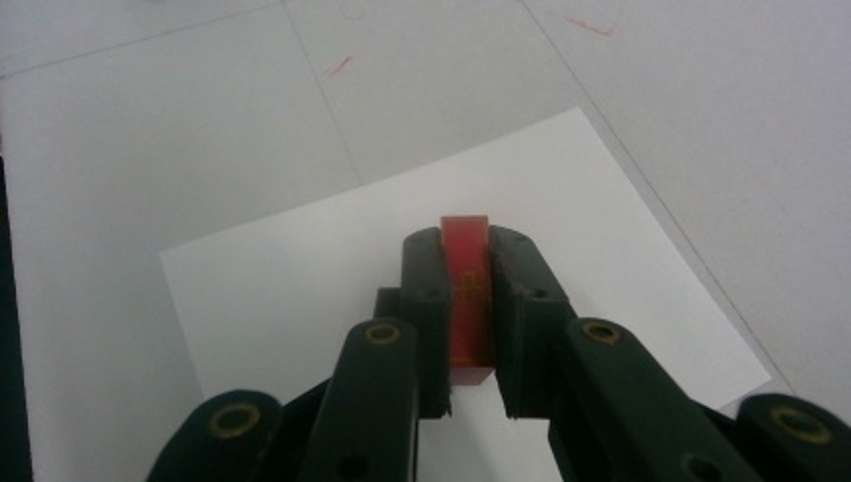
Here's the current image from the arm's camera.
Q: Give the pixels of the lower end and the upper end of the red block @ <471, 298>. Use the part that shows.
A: <475, 384> and <466, 216>
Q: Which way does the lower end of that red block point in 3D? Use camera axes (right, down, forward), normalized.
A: x=0.00, y=0.89, z=-0.46
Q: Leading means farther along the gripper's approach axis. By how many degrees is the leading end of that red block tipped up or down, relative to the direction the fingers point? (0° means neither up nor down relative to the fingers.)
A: 45° up
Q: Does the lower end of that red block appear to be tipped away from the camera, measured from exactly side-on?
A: nope
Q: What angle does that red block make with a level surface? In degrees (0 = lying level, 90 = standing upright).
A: 5°
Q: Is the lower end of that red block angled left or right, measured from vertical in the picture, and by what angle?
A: 3° right
